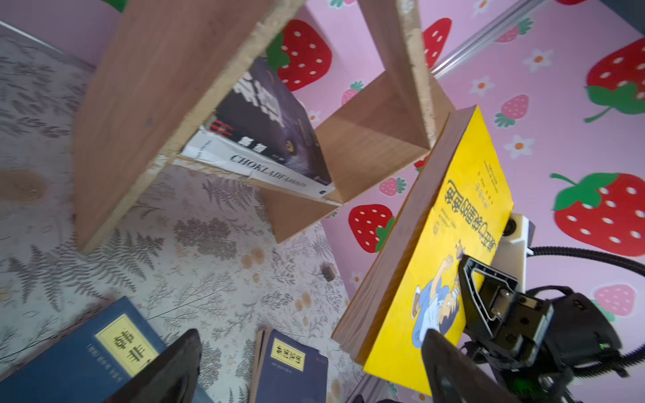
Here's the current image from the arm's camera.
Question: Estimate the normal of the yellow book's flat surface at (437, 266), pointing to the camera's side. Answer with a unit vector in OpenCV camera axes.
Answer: x=0.60, y=0.07, z=-0.80

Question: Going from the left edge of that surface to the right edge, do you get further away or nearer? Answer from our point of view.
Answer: Further away

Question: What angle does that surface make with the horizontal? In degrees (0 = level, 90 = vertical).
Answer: 42°

